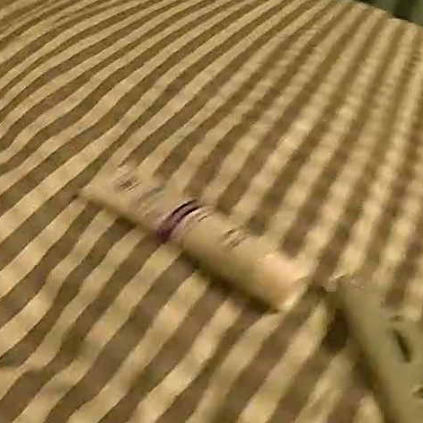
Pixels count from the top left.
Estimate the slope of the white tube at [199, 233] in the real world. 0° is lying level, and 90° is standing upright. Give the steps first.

Ends: right [300, 299]; left [95, 173]
Axis, left to right (right, down, forward): [0.75, 0.45, -0.49]
Up: [0.07, -0.76, -0.65]
Result: 2°.

